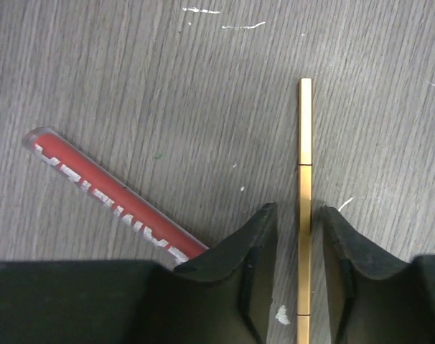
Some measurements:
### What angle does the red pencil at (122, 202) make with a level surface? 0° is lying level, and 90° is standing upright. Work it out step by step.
Ends: right (198, 260); left (30, 132)
Axis, left to right (right, down, forward): (0.77, 0.62, -0.15)
Up: (-0.23, 0.07, -0.97)
Result: 1 degree

